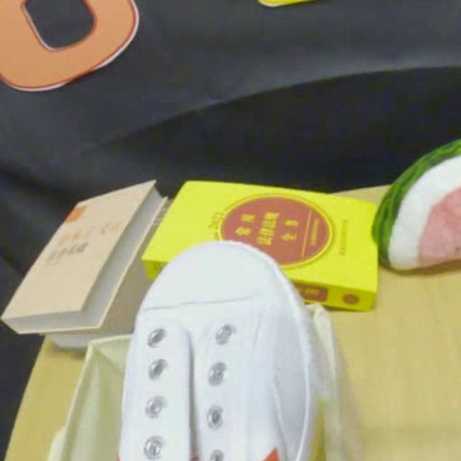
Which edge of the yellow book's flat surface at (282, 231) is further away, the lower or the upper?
Upper.
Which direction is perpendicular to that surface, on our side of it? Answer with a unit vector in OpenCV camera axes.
x=-0.05, y=-0.73, z=-0.68
